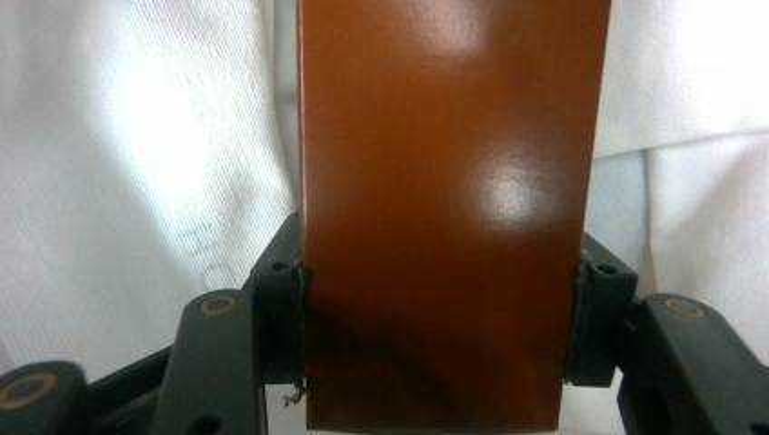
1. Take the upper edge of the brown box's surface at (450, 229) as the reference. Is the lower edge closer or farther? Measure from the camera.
Farther
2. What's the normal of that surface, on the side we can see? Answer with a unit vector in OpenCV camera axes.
[-0.03, 0.12, -0.99]
